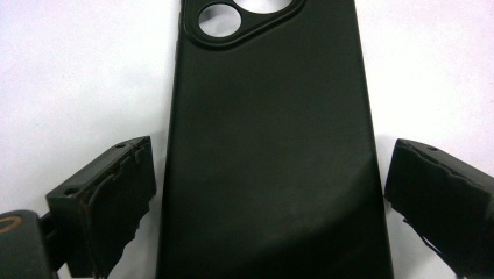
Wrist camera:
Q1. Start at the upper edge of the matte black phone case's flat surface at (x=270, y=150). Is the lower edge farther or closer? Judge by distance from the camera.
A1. Closer.

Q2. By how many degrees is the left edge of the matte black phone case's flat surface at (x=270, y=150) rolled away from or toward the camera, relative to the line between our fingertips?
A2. Toward by 1°.

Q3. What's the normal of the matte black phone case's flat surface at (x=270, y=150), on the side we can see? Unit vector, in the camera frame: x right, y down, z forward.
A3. x=0.02, y=-0.27, z=-0.96

